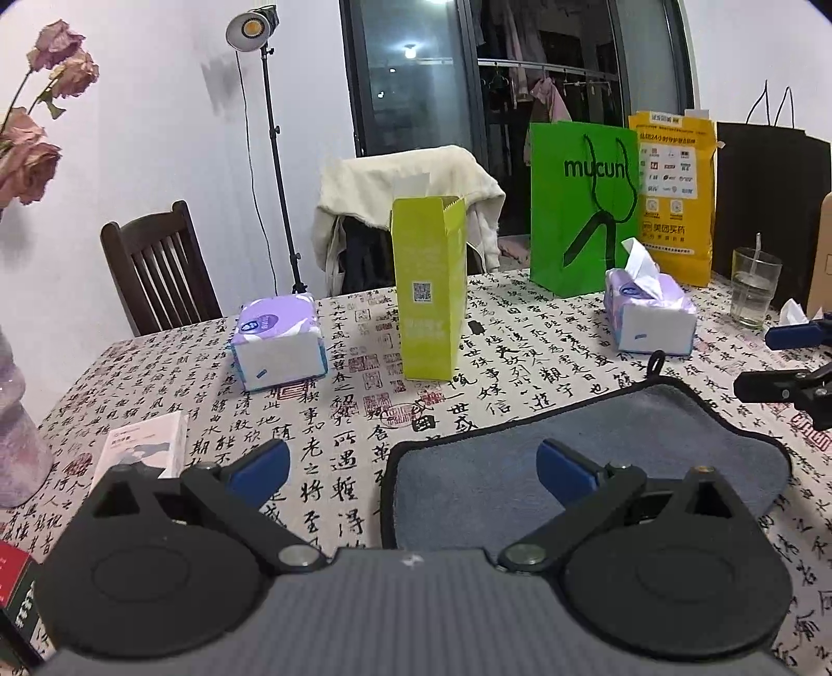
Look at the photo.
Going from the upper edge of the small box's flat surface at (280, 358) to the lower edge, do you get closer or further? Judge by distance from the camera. further
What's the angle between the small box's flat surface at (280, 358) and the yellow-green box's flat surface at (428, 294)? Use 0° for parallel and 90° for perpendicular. 28°
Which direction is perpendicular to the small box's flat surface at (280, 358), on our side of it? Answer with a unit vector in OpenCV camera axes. x=0.28, y=0.41, z=-0.87
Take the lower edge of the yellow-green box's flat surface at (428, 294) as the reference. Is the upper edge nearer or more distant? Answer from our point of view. nearer
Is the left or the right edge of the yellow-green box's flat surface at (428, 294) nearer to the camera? right
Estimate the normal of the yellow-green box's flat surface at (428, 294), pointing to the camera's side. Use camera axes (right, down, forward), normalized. x=-0.19, y=0.45, z=-0.87
